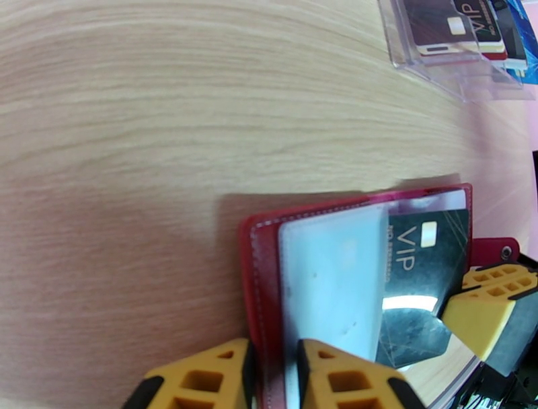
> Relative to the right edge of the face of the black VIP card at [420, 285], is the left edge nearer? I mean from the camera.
Yes.
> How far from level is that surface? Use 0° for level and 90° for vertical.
18 degrees.
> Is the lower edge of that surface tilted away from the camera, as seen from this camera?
Yes.
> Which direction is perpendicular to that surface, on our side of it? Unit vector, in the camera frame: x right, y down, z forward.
x=0.16, y=0.08, z=-0.98
